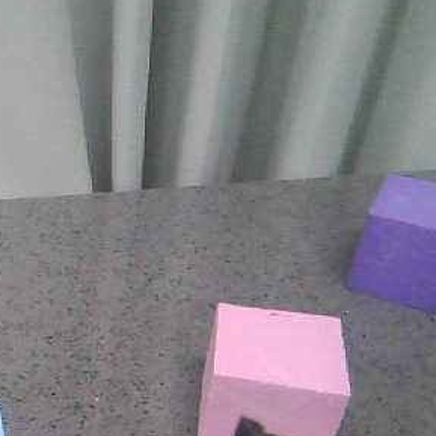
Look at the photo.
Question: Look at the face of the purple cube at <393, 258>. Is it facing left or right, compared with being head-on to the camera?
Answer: Left.

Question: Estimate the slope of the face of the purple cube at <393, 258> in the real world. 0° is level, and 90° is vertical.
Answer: 89°.

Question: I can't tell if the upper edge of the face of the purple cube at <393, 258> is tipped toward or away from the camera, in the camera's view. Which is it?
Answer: Toward.

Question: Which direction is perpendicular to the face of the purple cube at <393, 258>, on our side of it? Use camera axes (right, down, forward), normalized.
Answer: (-0.33, 0.46, -0.82)

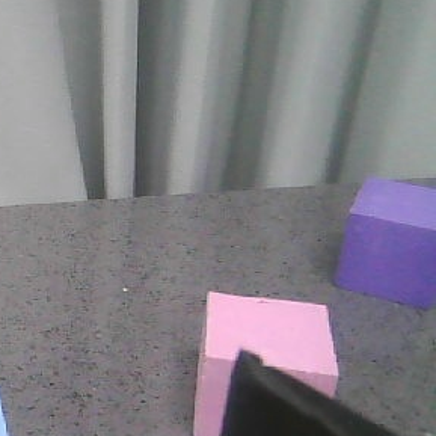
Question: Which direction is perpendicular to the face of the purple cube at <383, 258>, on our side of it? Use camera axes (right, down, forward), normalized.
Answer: (-0.31, 0.44, -0.84)

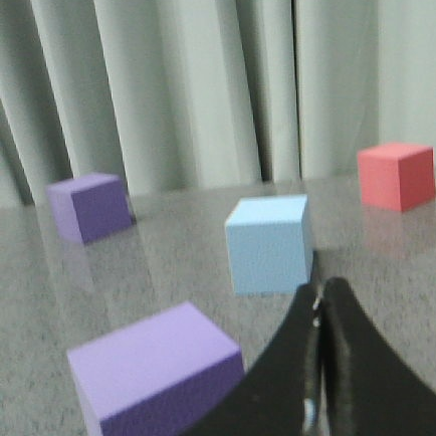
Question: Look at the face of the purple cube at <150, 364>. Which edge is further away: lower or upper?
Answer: Upper.

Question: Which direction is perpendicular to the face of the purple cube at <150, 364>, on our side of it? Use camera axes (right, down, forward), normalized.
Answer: (-0.16, -0.93, -0.33)

